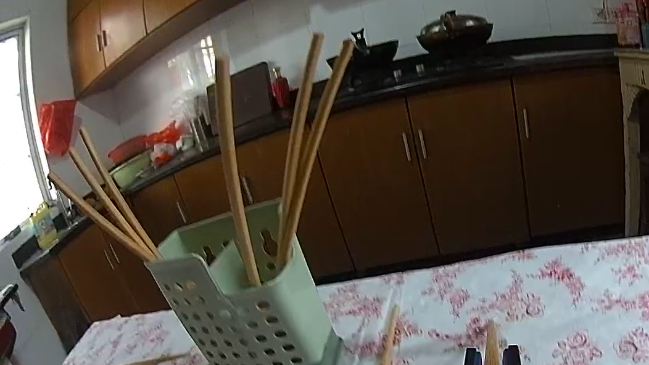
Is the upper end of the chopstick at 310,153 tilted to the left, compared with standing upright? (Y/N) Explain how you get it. Ends: upper 352,40; lower 280,270
Axis, lower to upper (right, down, forward): (0.27, -0.92, -0.29)
Up: (-0.30, -0.92, -0.25)
Result: N
